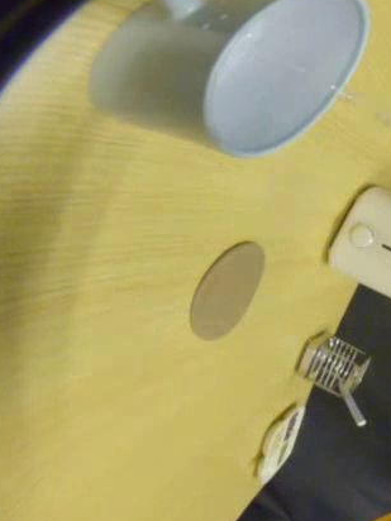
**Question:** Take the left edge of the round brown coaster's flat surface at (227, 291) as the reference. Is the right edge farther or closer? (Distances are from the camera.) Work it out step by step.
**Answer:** Normal (right, down, forward): [0.67, 0.46, -0.58]
Result: farther

